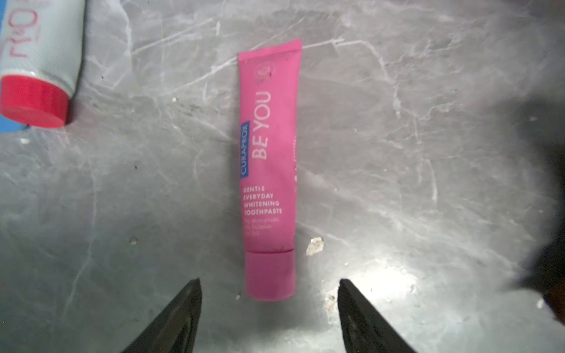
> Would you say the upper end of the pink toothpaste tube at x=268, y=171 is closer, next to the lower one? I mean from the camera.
nope
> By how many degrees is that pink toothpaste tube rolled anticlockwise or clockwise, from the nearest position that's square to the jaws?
0 deg
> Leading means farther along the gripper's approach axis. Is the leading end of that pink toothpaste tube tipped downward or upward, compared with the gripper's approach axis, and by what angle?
up by 57 deg
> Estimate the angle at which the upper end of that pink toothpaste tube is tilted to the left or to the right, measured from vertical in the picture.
0 deg
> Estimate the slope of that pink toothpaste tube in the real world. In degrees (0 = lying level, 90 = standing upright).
1 deg
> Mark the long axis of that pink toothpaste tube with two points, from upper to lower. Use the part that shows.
x=268, y=38 and x=269, y=301
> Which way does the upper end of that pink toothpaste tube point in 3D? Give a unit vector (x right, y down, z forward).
x=-0.01, y=-0.99, z=0.12
